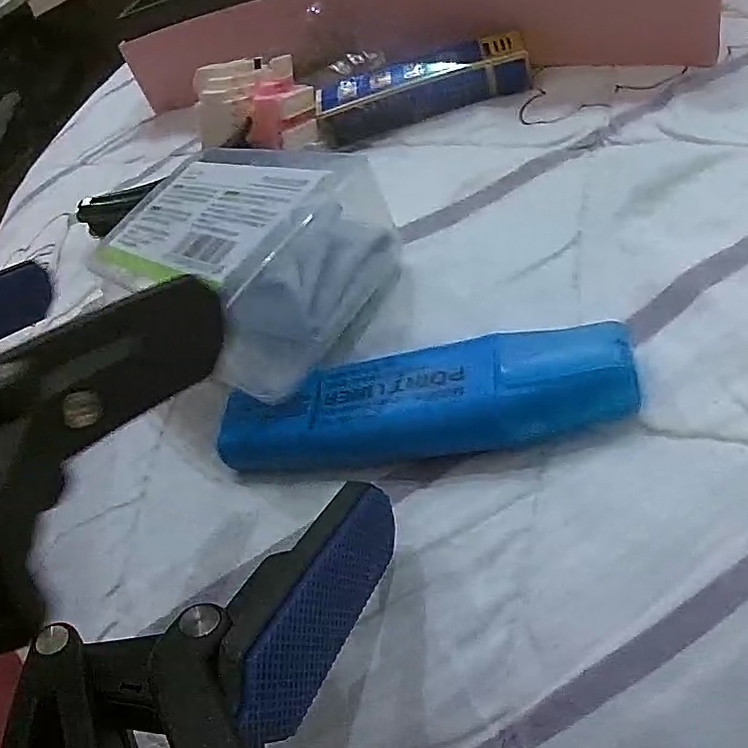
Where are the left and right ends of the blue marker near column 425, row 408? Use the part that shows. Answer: column 216, row 445 and column 635, row 367
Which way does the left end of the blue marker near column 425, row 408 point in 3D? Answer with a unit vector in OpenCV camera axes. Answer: x=-0.91, y=0.18, z=0.38
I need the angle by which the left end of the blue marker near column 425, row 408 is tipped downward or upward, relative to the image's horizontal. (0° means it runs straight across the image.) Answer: down by 11°
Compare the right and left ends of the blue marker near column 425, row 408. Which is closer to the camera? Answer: right
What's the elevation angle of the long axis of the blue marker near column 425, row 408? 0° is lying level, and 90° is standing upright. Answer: 3°
